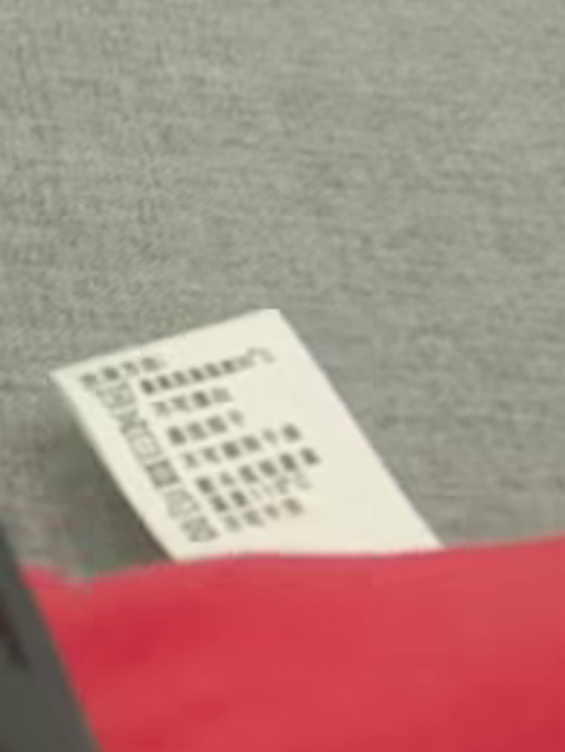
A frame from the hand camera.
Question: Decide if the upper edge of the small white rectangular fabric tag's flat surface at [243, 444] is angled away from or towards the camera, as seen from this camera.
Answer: away

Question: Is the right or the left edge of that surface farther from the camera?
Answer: right

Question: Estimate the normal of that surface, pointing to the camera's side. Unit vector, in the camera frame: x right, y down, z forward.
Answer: (0.35, -0.64, -0.69)

